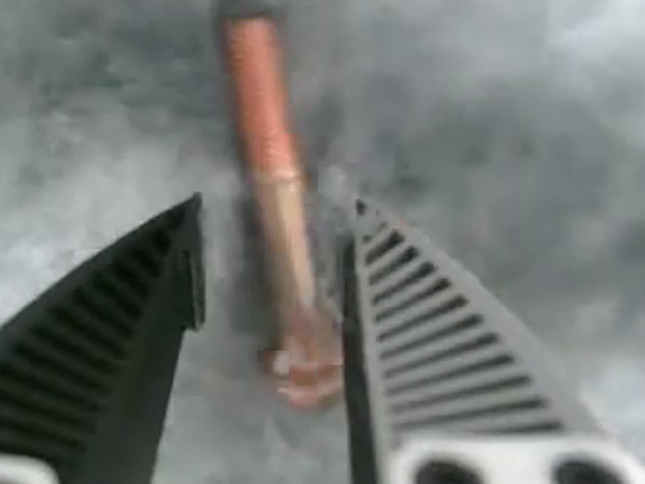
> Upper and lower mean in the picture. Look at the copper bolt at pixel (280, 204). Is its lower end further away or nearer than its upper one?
Further away
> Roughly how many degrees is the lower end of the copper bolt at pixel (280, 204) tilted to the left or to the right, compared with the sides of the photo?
Right by 10°
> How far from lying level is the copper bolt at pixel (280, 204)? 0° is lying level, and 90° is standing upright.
1°
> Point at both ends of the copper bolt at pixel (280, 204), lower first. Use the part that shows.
(316, 407) and (246, 15)
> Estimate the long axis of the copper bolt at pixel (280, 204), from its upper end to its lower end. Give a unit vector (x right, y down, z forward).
x=0.14, y=0.91, z=0.40
